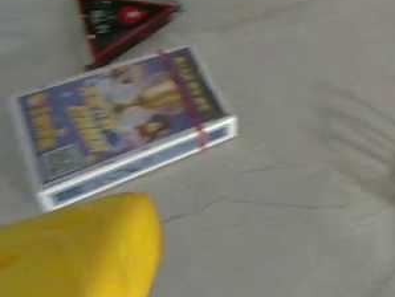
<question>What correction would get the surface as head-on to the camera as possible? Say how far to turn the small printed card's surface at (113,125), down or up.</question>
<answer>Turn it down by 35°</answer>
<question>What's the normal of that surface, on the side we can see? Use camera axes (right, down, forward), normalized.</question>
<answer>x=-0.08, y=-0.52, z=-0.85</answer>
